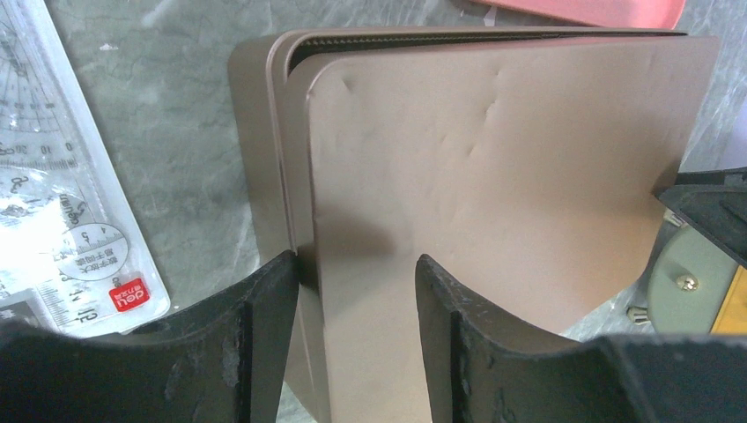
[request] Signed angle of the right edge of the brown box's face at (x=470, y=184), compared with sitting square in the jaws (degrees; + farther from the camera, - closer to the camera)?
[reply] 34
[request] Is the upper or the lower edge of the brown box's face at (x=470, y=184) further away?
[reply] Lower
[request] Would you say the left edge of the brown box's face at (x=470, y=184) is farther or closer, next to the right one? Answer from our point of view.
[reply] Closer
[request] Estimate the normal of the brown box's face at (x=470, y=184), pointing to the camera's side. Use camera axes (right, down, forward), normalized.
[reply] [0.55, 0.32, -0.77]
